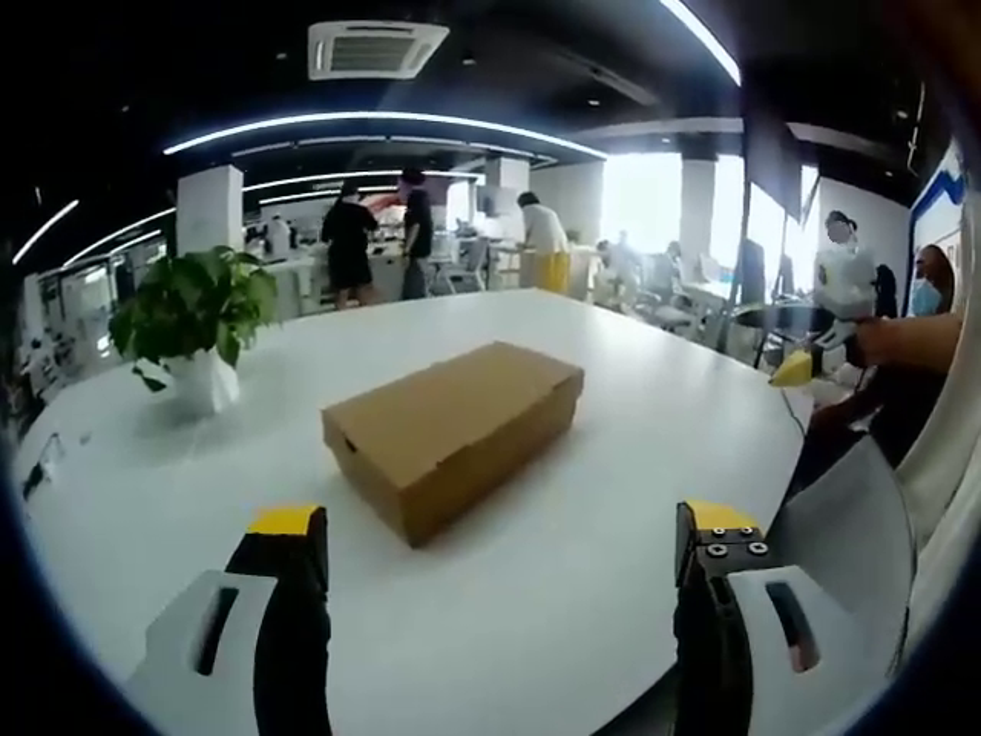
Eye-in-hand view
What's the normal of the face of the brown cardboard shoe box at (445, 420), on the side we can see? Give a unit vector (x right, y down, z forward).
x=0.03, y=-0.90, z=-0.43
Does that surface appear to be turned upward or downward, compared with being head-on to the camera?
Upward
